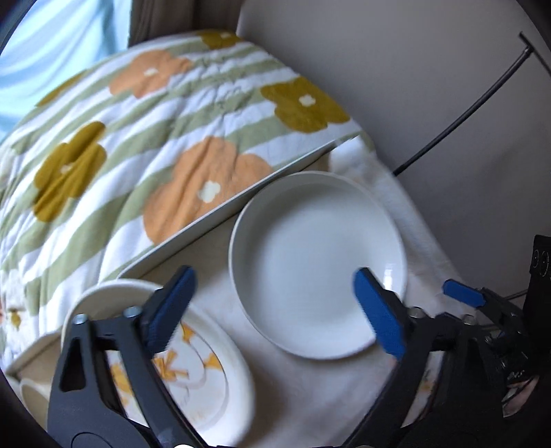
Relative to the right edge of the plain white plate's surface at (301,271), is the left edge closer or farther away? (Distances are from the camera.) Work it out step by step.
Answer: Normal (right, down, forward): x=0.25, y=-0.32, z=-0.91
Result: Closer.
